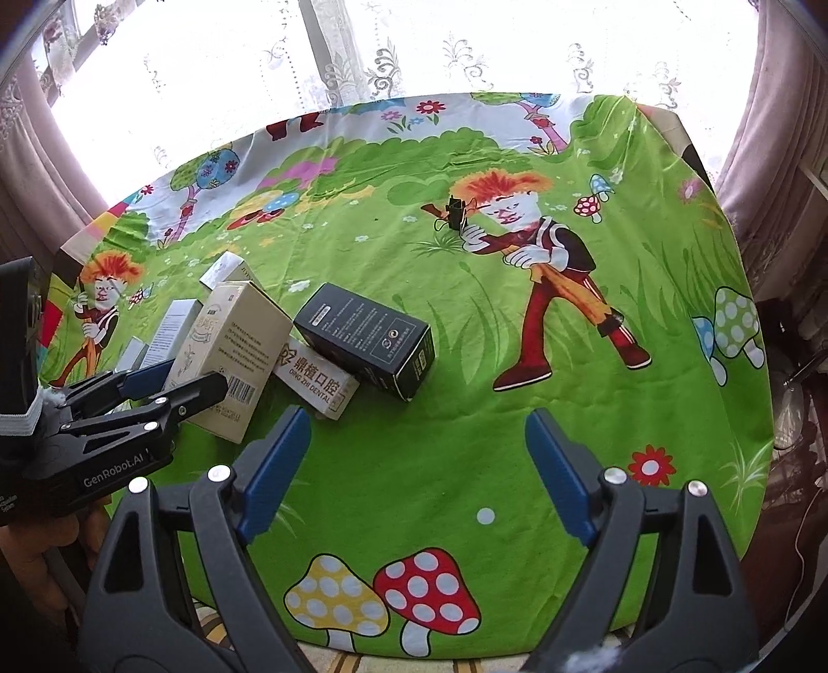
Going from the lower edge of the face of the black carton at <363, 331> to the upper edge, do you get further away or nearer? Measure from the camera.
Further away
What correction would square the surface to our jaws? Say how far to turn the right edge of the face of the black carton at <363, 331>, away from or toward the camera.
Turn it away from the camera by 7°
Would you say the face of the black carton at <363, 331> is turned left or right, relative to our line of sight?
Left
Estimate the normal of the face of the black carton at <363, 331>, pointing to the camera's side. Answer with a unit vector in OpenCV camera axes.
[-0.13, -0.53, -0.83]
